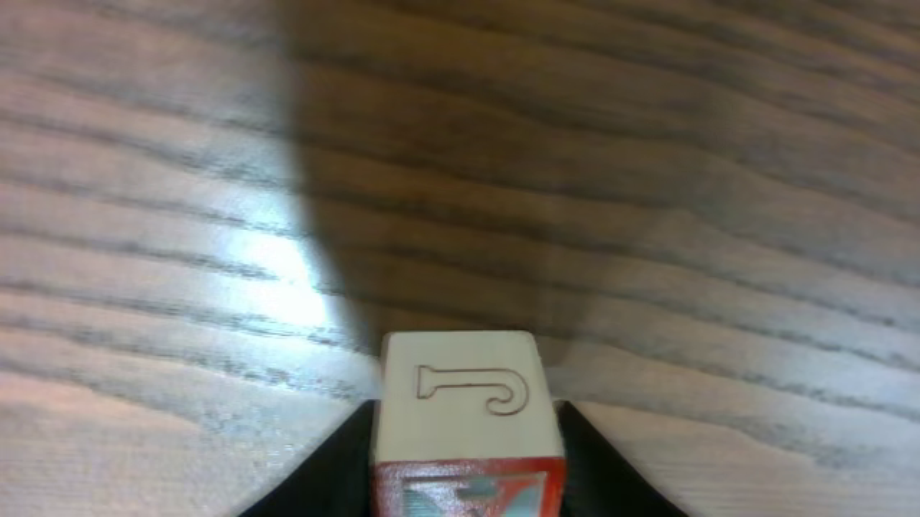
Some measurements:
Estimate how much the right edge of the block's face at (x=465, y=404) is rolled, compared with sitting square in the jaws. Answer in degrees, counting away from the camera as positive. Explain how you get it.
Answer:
Normal (right, down, forward): x=0.02, y=-0.81, z=-0.58
Line between the fingertips: x=1.00, y=0.01, z=-0.01
Result: 1
